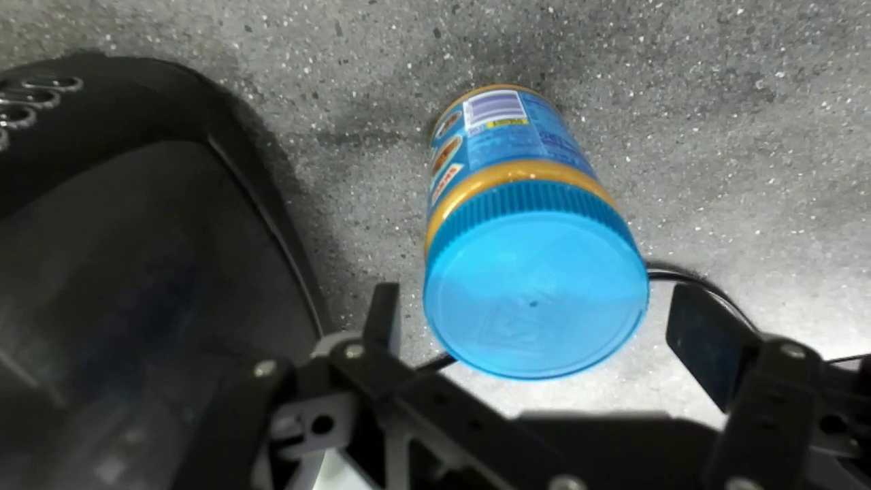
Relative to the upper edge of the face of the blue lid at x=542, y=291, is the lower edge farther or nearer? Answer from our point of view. Farther
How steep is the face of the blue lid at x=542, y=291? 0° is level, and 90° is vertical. 4 degrees
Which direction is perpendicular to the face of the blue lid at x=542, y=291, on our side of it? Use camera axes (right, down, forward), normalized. (0.02, 0.50, -0.86)
